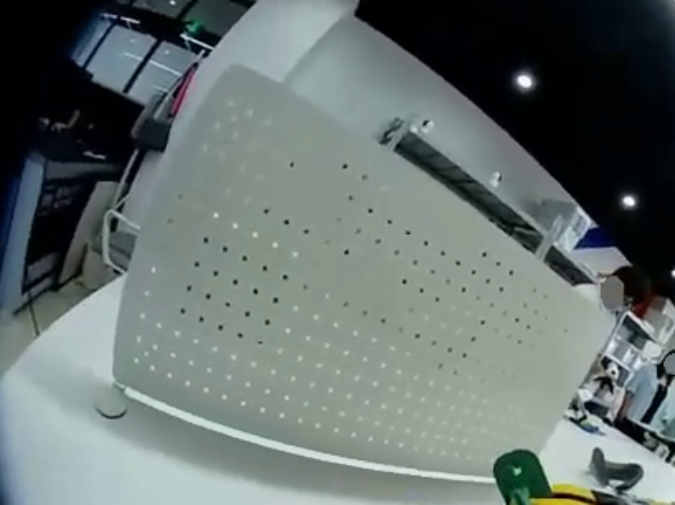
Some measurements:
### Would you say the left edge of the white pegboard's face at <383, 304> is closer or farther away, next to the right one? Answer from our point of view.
closer

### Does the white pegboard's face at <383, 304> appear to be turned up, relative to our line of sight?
nope

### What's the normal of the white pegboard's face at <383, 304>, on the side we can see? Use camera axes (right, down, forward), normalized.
x=0.12, y=0.13, z=-0.98

